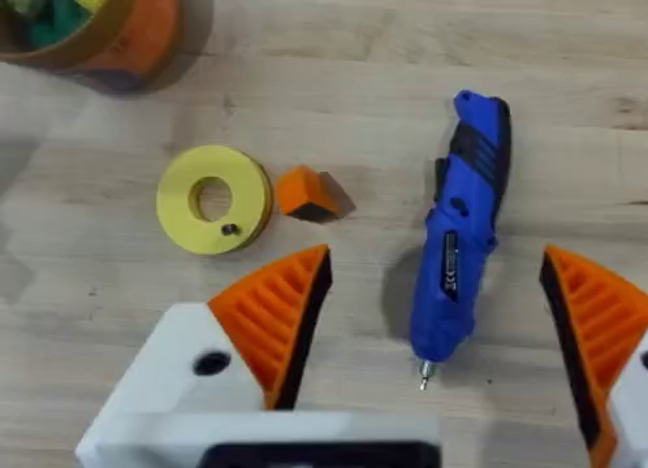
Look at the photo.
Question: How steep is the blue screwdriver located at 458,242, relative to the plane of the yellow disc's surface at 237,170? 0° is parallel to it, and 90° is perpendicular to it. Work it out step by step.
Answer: Ends: lower 423,389; upper 493,95
Axis, upper to lower (right, down, forward): x=-0.25, y=0.97, z=-0.01
Other normal: x=-0.25, y=-0.03, z=-0.97
Result: 3 degrees

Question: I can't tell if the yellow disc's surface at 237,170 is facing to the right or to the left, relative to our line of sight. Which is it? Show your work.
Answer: Normal (right, down, forward): x=-0.25, y=-0.03, z=-0.97
Result: left

